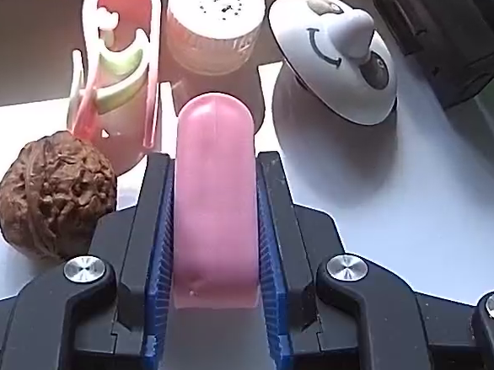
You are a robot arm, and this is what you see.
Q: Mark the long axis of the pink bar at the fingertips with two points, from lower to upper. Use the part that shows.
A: (212,308) and (219,93)
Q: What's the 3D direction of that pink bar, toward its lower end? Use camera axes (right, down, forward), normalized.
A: x=-0.01, y=0.97, z=-0.25
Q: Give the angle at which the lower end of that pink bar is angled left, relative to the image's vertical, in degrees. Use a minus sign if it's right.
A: 2
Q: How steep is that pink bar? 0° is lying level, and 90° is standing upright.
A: 7°
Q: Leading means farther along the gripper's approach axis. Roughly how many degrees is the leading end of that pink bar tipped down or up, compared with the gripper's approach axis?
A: up by 44°
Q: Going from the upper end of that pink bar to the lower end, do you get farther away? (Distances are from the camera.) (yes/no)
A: no
